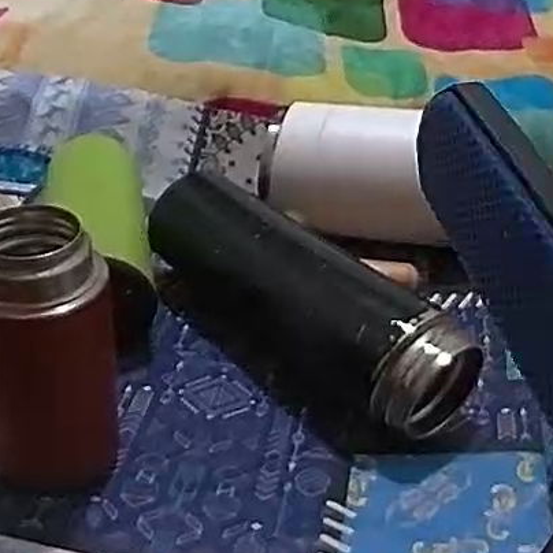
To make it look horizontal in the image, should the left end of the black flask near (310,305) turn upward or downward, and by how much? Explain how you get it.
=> Ends: left (159,197); right (464,405)
Result: Turn it 34 degrees down
